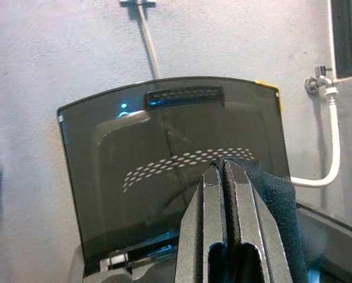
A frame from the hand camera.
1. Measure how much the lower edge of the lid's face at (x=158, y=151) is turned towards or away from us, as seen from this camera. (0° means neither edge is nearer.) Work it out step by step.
Normal (right, down, forward): (0.31, 0.06, -0.95)
Result: 6° away.
